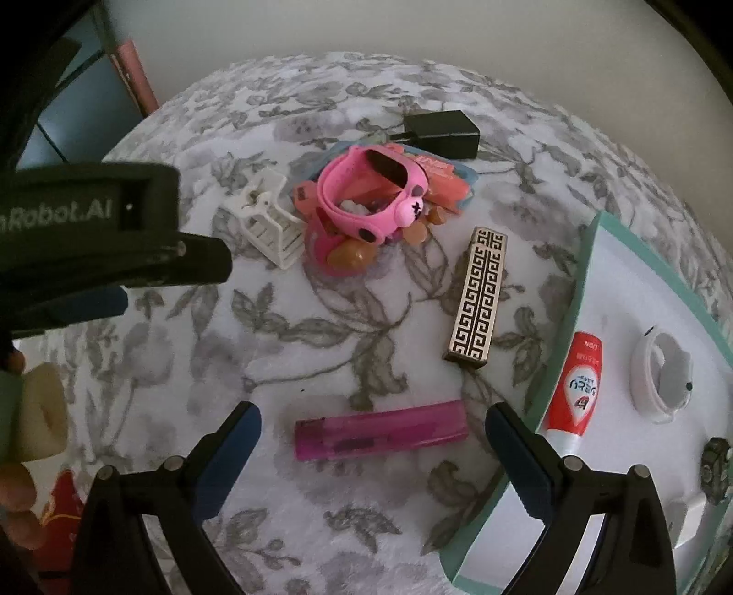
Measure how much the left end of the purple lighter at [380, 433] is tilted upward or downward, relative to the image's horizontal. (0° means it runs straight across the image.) 8 degrees downward
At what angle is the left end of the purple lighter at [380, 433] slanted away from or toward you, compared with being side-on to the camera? 0 degrees
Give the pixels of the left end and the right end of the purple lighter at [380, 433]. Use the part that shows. [294, 442] and [466, 417]
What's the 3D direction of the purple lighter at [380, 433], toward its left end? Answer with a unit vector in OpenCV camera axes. [-0.99, 0.13, -0.02]
